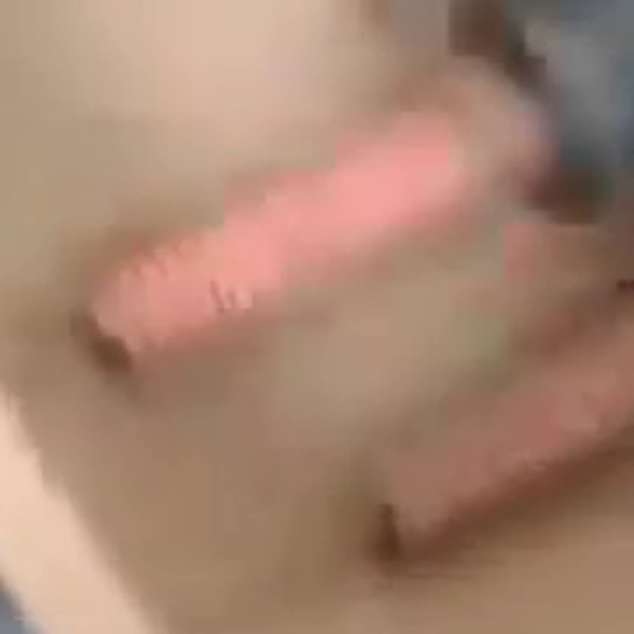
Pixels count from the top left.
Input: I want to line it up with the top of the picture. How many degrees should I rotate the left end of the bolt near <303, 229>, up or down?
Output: Turn it up by 28 deg
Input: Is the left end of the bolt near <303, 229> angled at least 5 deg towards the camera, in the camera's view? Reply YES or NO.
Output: YES
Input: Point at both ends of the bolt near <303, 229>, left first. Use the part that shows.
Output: <92, 340> and <541, 106>
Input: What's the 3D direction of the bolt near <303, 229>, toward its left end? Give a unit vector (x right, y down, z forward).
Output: [-0.88, 0.42, -0.22]
